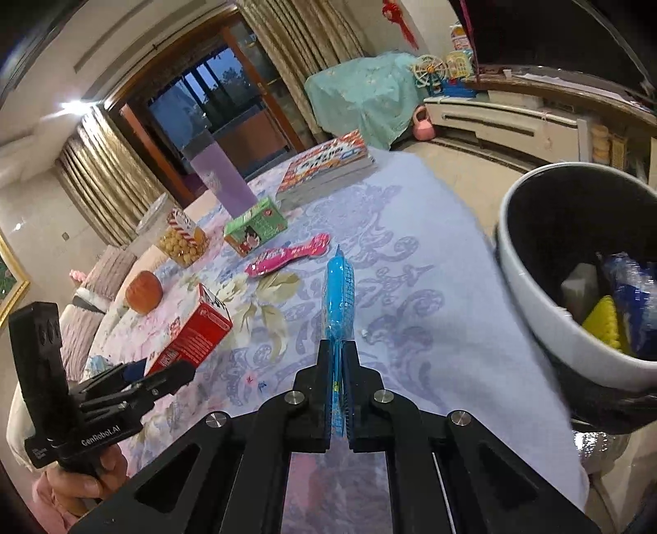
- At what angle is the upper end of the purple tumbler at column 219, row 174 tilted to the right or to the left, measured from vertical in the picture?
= 37 degrees left
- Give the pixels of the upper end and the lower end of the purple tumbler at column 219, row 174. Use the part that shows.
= column 192, row 138 and column 246, row 210
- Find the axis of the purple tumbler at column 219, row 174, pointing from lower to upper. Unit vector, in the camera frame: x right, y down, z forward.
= [-0.45, -0.67, -0.59]
